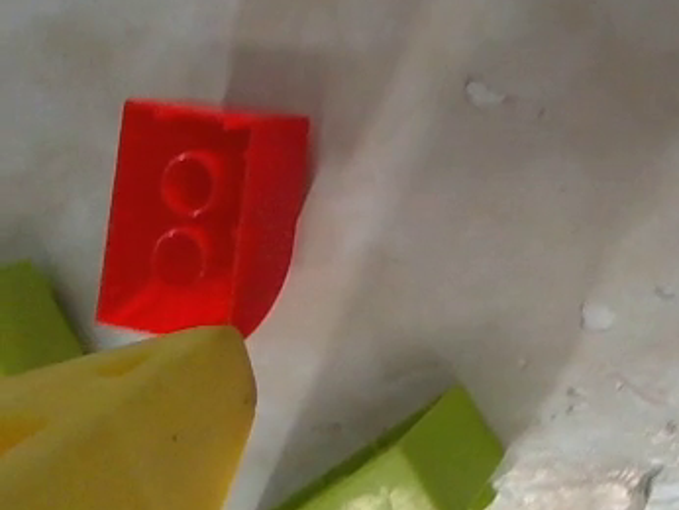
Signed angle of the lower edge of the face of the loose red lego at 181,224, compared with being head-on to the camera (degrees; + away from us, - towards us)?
9

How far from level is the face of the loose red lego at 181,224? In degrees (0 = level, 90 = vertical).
5°

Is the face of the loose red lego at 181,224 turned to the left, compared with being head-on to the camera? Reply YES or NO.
YES

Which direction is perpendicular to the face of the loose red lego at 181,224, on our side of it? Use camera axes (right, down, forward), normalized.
[-0.41, 0.18, -0.89]

